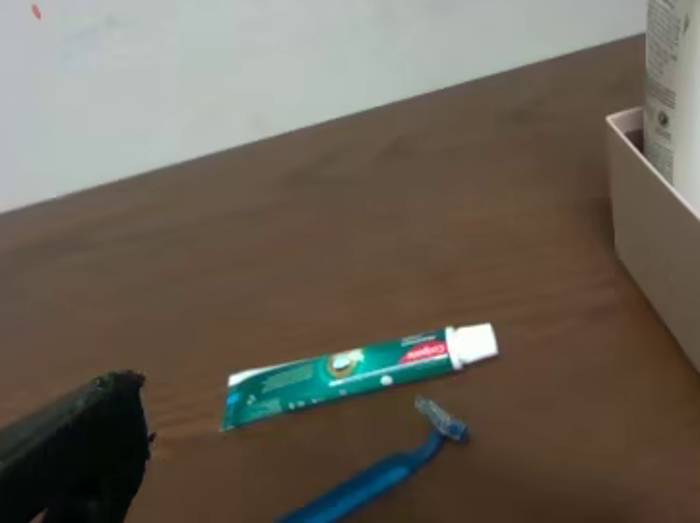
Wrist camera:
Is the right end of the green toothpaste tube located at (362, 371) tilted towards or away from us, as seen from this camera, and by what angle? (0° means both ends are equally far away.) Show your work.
Ends: right (494, 338); left (220, 405)
Axis, left to right (right, down, forward): (0.95, -0.23, -0.20)
Result: towards by 13 deg
